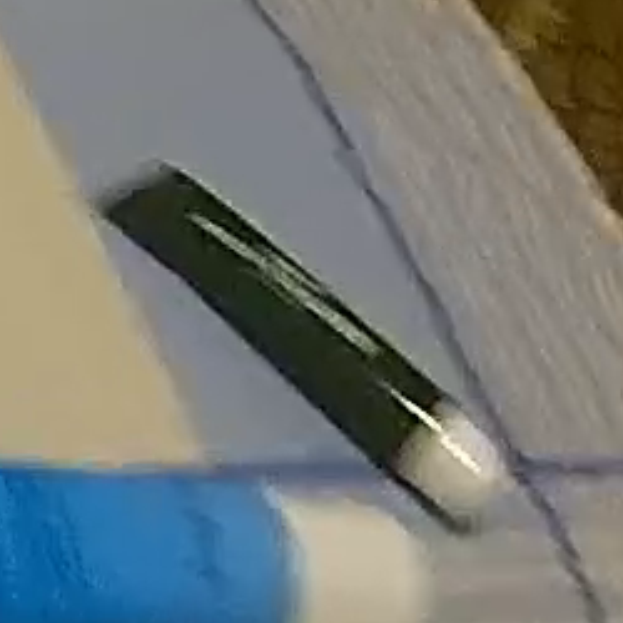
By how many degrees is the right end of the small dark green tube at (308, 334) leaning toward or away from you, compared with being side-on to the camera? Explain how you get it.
Ends: right (485, 508); left (122, 169)
Axis, left to right (right, down, forward): x=0.74, y=0.64, z=-0.20
Result: toward me by 11 degrees

